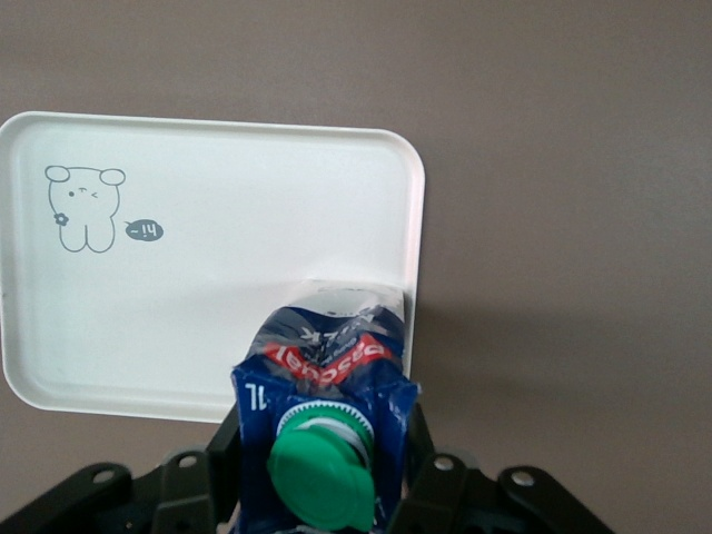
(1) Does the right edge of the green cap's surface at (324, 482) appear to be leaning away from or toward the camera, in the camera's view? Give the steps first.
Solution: Normal (right, down, forward): (-0.23, 0.14, -0.96)
Result: toward the camera
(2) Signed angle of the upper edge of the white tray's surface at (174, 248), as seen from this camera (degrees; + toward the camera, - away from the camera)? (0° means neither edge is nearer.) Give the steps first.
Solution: Normal (right, down, forward): (-0.03, 0.13, -0.99)
Result: 6
